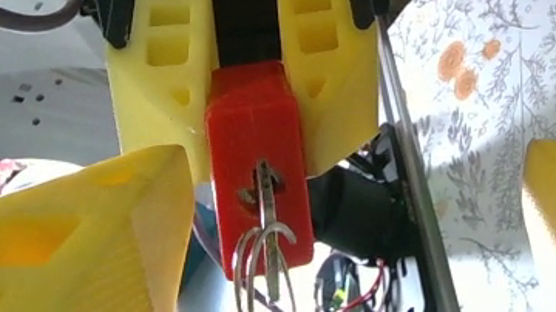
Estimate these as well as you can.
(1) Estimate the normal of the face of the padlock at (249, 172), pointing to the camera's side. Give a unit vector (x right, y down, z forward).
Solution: (0.05, 0.38, -0.92)
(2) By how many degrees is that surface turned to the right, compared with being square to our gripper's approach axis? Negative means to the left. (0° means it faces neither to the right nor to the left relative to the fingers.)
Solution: 10
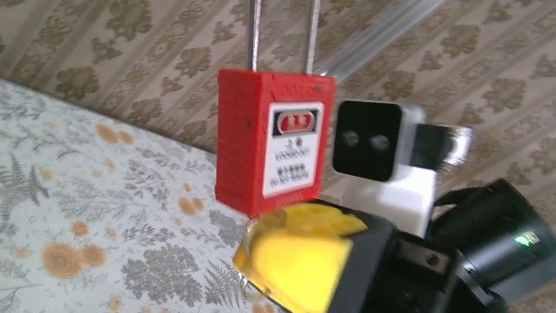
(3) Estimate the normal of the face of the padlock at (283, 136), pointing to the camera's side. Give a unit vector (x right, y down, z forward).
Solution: (0.69, 0.26, -0.68)
